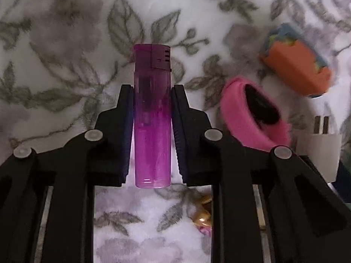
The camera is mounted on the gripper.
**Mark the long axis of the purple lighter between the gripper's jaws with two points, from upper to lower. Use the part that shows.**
(x=154, y=43) and (x=151, y=188)

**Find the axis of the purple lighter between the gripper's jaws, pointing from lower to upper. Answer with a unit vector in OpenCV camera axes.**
(0.02, -0.99, -0.17)

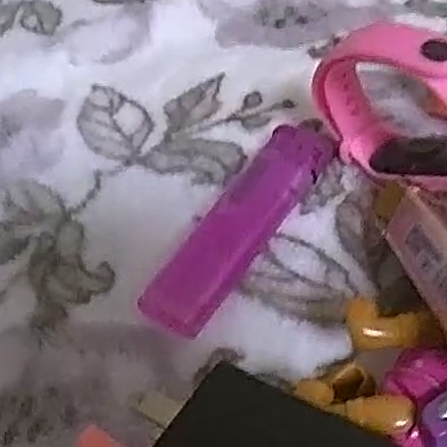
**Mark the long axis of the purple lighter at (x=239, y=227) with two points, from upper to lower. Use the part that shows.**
(x=317, y=126) and (x=161, y=329)

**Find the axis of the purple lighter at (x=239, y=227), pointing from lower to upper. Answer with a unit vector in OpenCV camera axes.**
(0.54, -0.70, 0.47)

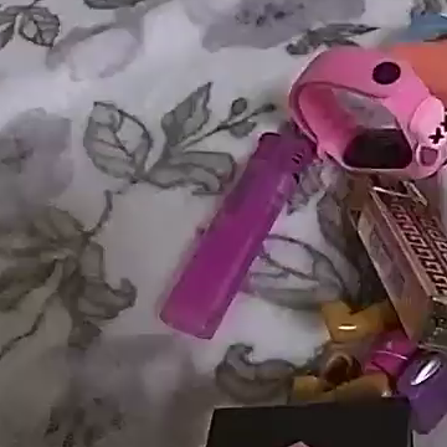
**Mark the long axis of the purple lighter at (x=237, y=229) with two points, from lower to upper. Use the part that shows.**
(x=181, y=332) and (x=296, y=127)

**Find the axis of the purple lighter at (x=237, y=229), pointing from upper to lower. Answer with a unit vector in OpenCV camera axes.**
(-0.45, 0.79, -0.42)

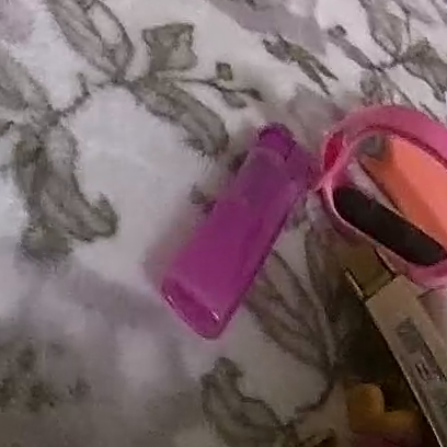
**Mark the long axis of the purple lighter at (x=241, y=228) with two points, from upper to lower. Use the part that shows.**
(x=296, y=135) and (x=181, y=320)

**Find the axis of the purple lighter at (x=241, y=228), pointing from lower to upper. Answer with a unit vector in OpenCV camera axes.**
(0.41, -0.57, 0.71)

